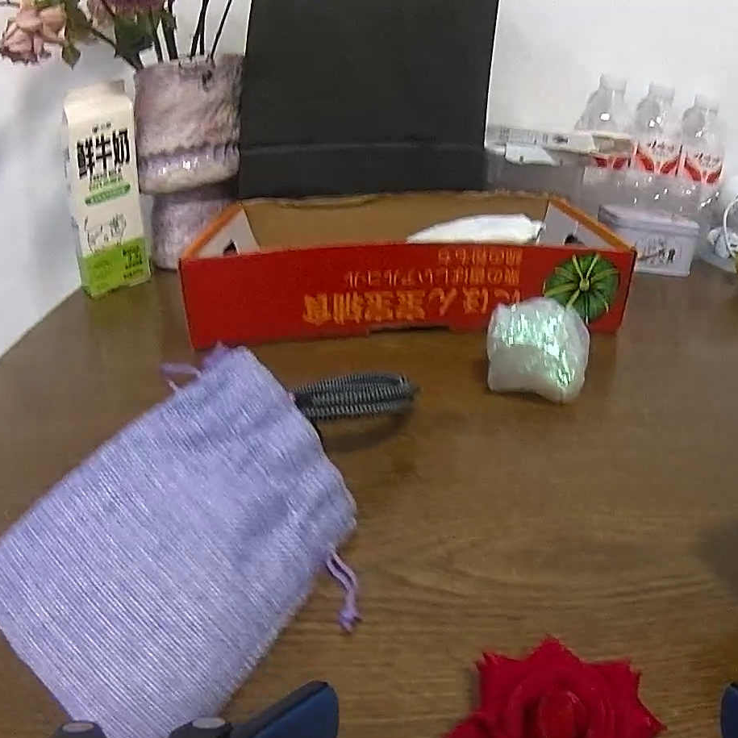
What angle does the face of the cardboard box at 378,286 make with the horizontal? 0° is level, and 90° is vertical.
87°

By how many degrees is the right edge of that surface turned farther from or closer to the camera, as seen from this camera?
farther by 2°

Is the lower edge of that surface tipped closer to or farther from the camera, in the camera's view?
farther

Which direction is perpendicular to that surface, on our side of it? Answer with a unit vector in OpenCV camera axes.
[0.03, 0.48, -0.88]

